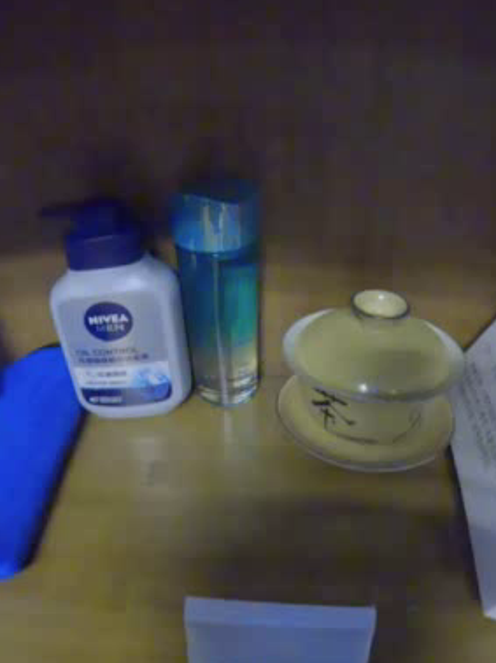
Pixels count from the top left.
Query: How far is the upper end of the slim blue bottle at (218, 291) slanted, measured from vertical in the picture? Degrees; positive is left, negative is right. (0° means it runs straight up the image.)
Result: 2
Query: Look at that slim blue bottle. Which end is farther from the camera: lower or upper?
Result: lower
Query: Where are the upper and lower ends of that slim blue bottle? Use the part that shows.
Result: (215, 179) and (223, 406)
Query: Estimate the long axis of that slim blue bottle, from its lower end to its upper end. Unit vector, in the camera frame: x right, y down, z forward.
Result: x=0.00, y=-0.82, z=-0.58
